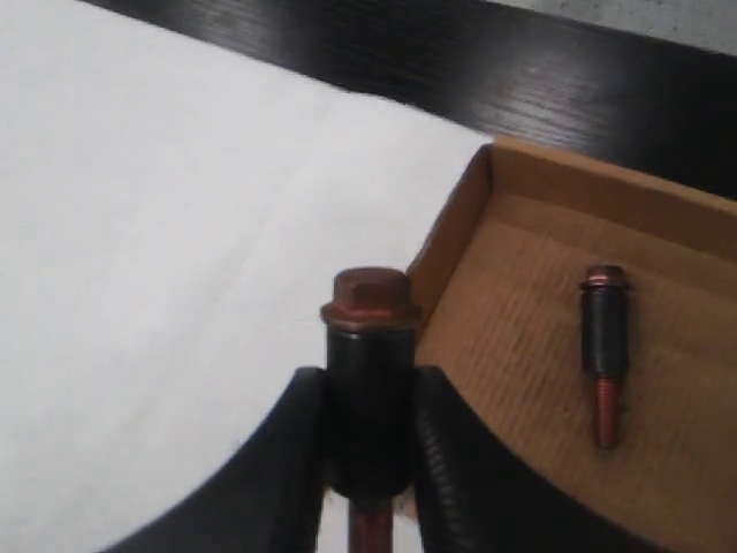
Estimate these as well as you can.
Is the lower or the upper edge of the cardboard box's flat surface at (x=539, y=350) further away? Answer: the upper edge
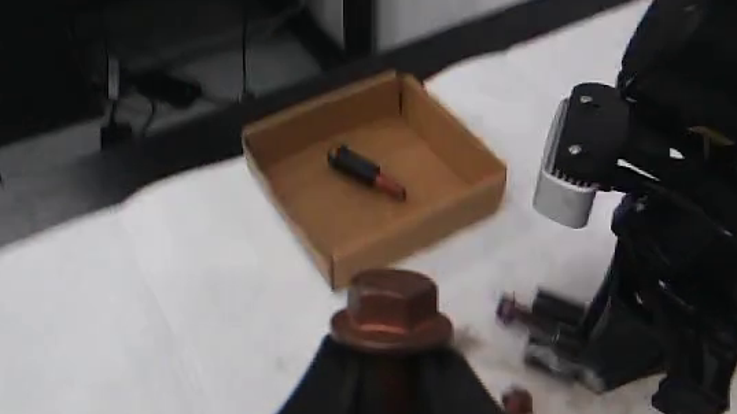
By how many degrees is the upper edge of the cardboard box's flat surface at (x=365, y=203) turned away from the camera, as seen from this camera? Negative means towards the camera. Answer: 44
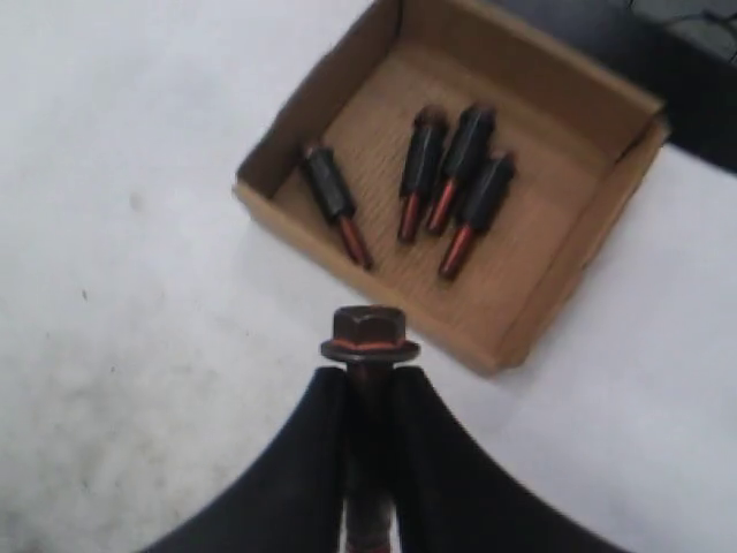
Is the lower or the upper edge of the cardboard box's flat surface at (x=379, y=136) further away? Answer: the upper edge
